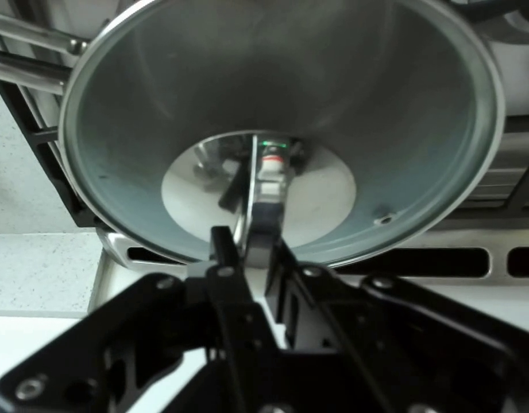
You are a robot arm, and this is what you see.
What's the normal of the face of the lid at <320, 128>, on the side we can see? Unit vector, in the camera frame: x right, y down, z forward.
(0.09, 0.63, -0.78)
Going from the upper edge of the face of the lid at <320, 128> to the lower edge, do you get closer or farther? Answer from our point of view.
Farther
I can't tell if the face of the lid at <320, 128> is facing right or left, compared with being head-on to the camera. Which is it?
Right
